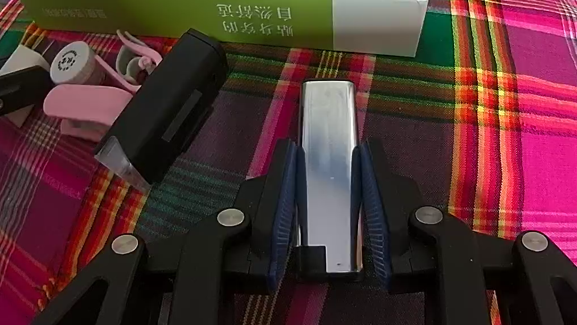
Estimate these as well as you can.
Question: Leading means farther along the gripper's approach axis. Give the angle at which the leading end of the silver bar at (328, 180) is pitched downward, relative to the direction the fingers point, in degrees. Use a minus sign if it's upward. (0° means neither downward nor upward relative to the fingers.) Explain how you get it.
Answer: Ends: upper (325, 80); lower (331, 279)
Axis, lower to upper (right, down, forward): x=0.02, y=-0.96, z=0.29
Fingers: x=0.09, y=-0.52, z=0.85
Result: -42

